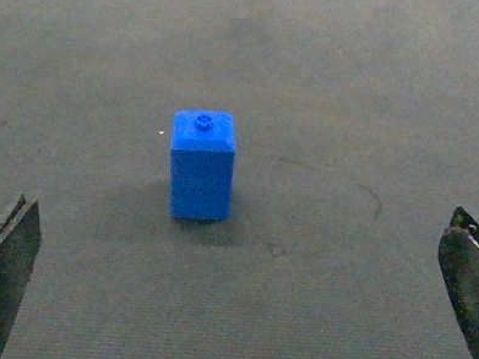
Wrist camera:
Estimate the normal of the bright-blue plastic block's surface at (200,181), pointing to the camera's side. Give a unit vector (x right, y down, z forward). x=0.06, y=0.66, z=-0.75
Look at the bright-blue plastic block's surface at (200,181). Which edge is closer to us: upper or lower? upper
